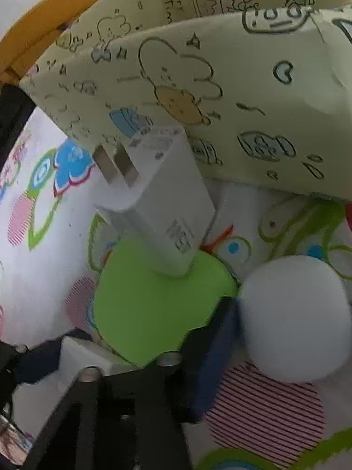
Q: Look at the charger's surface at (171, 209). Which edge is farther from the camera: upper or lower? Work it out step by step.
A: Normal (right, down, forward): x=0.79, y=0.25, z=-0.56
Result: lower
